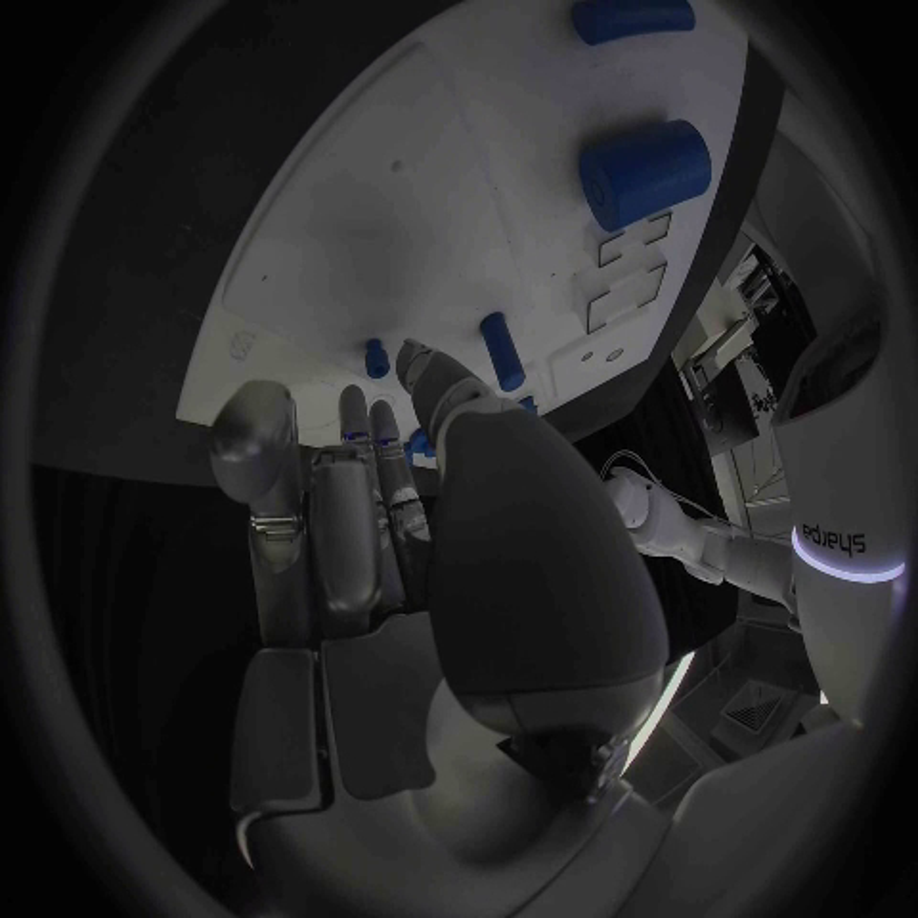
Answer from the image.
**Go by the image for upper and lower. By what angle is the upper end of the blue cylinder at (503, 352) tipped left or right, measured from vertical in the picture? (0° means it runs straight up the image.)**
20° left

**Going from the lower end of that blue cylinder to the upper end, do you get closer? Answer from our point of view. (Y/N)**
N

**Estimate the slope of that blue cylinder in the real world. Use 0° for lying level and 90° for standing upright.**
86°

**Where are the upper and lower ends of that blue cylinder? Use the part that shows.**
(489, 316) and (516, 388)

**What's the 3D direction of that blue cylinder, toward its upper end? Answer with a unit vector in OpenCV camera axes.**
x=-0.33, y=-0.93, z=0.14

